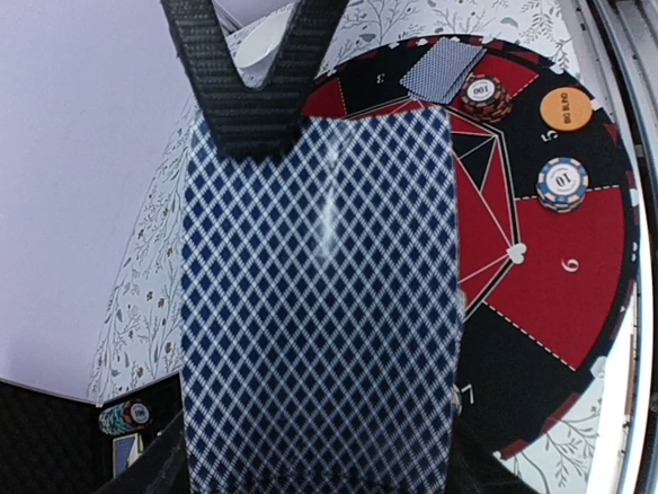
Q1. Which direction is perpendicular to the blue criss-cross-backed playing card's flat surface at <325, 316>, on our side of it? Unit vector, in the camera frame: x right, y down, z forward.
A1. (-0.01, -0.10, -0.99)

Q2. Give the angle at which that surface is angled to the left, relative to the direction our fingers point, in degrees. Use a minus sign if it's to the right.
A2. 3

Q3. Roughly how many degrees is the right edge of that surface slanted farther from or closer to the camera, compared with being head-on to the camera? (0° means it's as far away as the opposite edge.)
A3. 1° closer to the camera

